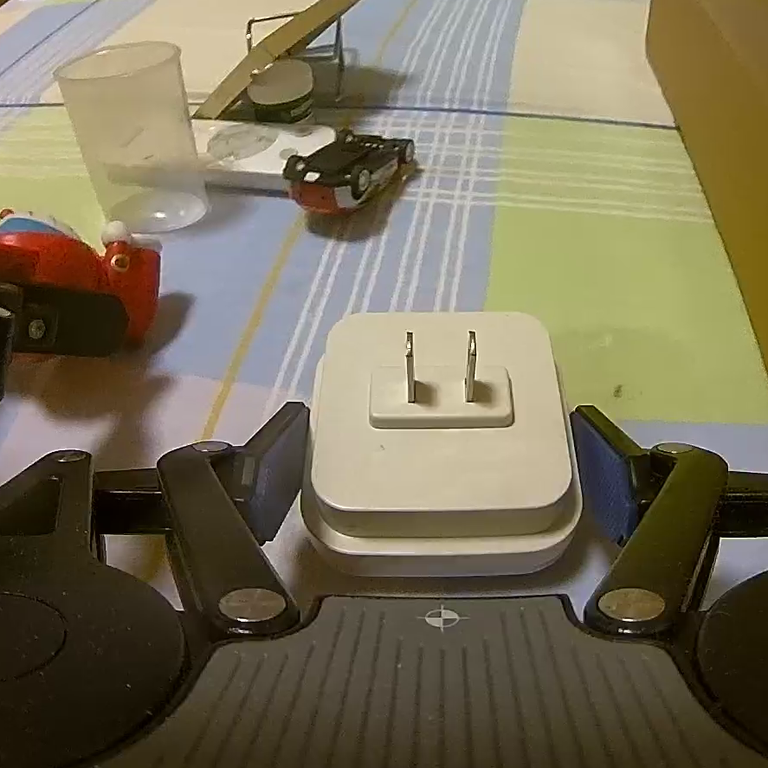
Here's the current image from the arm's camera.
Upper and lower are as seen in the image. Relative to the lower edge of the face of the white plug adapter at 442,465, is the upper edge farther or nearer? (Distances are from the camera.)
Farther

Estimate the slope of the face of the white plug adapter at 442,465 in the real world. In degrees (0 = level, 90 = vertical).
0°

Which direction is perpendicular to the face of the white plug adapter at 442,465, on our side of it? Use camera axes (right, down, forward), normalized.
x=-0.07, y=-0.59, z=-0.81

